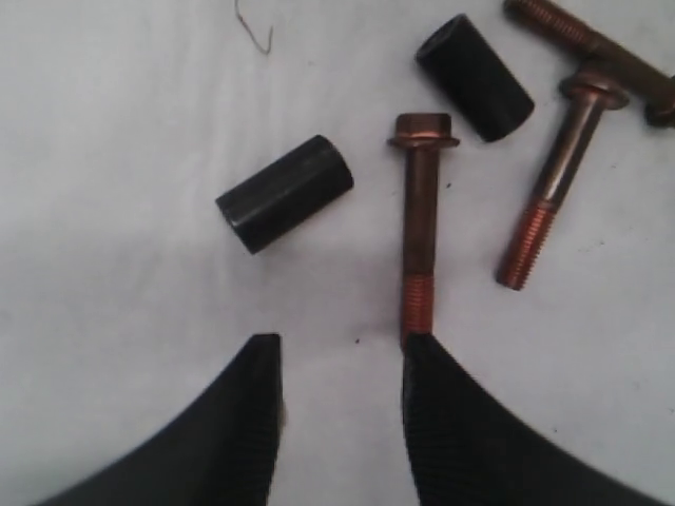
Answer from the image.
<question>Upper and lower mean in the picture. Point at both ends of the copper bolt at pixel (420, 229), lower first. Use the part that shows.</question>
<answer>(416, 346) and (424, 113)</answer>
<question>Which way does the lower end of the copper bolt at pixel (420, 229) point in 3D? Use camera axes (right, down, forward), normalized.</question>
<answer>x=-0.01, y=0.99, z=0.17</answer>
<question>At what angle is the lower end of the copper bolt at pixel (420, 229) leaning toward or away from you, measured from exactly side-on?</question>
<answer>7 degrees away</answer>
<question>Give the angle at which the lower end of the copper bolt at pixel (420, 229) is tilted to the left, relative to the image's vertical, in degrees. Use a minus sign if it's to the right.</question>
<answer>2</answer>
